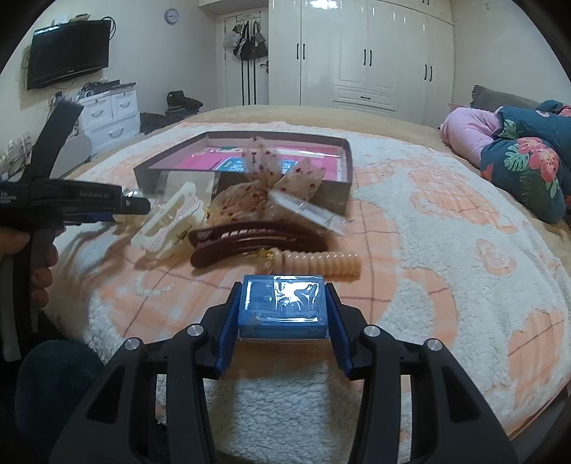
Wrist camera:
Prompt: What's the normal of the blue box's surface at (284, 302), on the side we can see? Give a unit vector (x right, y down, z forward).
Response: (0.04, -0.72, -0.69)

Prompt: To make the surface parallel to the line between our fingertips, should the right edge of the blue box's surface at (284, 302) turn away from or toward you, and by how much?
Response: turn it 2 deg toward me

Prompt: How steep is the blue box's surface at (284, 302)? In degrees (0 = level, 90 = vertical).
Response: 7 deg

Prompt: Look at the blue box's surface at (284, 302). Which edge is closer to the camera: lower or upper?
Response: the lower edge

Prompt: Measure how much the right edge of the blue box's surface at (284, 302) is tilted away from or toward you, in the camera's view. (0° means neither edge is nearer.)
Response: 2 deg away from me

